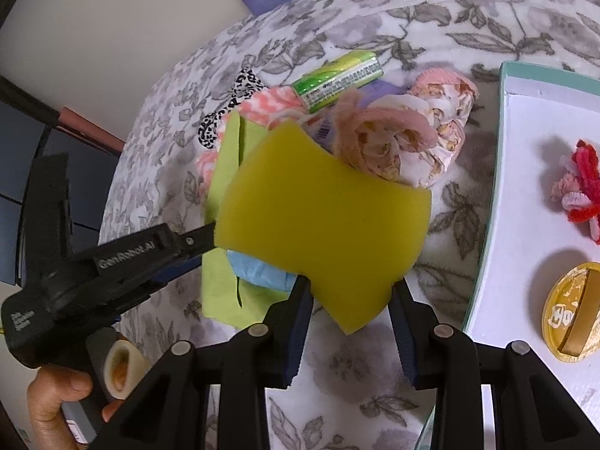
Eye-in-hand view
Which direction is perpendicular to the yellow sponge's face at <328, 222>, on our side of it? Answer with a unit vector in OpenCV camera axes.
[-0.22, -0.10, -0.97]
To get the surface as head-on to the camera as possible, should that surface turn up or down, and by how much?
Turn it down by 6 deg.
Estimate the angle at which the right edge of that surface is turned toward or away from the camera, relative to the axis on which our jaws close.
Toward the camera by 3 deg.
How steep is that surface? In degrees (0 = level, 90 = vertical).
23 deg.
